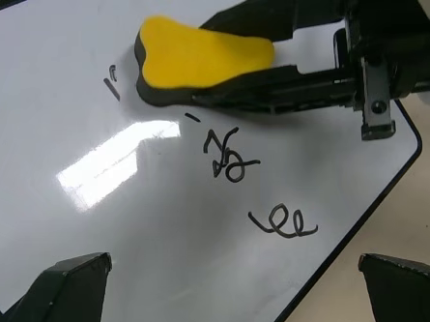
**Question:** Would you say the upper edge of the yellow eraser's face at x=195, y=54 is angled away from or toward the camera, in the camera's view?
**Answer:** Away.

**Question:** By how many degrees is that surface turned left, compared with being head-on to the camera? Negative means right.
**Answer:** -20

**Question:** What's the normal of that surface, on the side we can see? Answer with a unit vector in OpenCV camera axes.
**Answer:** [0.35, -0.19, -0.92]

